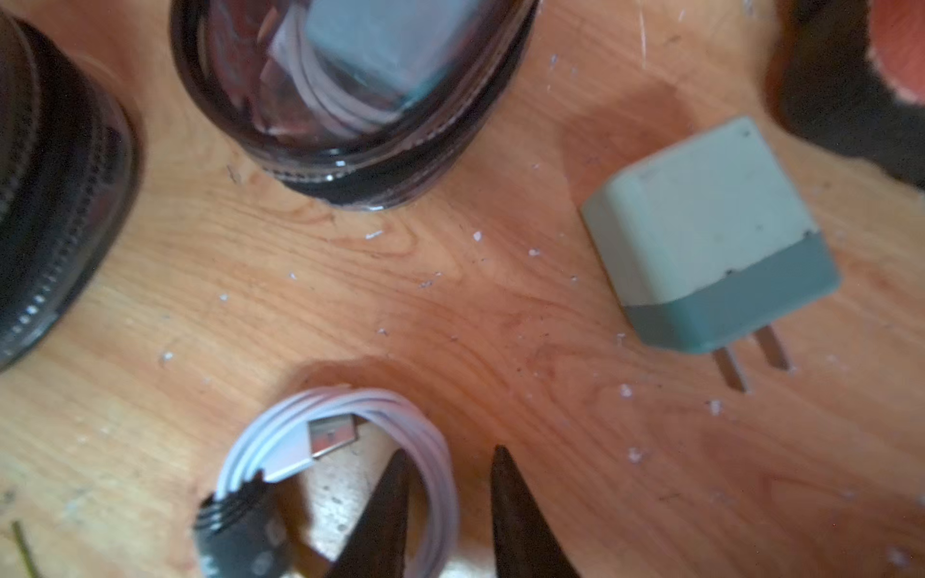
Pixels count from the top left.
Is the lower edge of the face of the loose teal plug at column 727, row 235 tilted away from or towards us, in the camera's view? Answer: Towards us.
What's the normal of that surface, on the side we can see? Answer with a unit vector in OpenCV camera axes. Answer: x=-0.06, y=-0.14, z=-0.99
